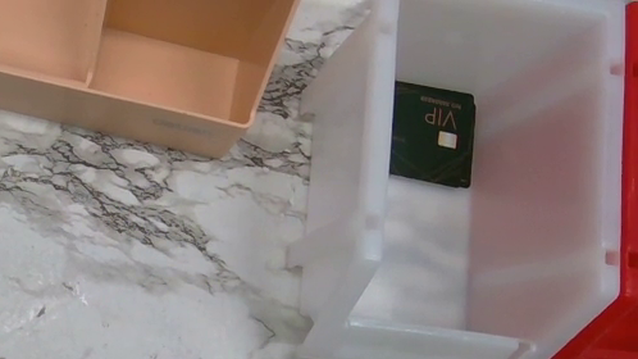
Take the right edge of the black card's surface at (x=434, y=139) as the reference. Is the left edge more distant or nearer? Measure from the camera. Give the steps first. Normal (right, down, forward): x=0.43, y=-0.29, z=-0.85
Result: nearer
